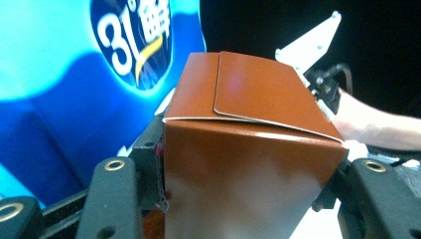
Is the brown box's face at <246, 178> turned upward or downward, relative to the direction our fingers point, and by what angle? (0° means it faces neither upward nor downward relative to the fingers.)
14 degrees down.

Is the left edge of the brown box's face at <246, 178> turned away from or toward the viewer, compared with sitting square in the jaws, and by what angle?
1 degree away.

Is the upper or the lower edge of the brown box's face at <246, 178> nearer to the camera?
Upper.

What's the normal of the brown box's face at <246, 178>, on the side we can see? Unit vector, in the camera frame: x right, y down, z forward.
x=-0.02, y=0.52, z=-0.86

